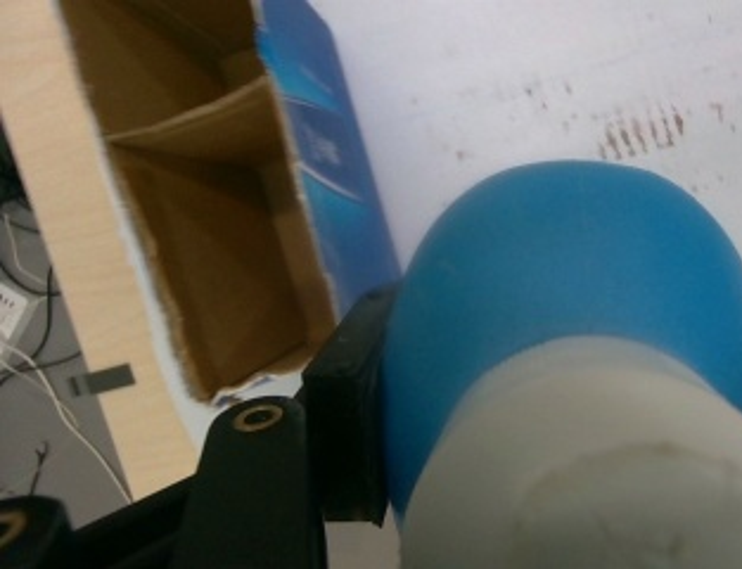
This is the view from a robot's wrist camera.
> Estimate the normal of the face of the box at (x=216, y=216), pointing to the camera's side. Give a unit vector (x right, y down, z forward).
x=0.92, y=-0.27, z=-0.30
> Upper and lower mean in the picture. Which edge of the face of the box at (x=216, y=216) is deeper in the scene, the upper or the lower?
The upper edge.
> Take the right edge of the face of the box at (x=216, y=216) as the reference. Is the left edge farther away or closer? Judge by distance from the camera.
Closer.
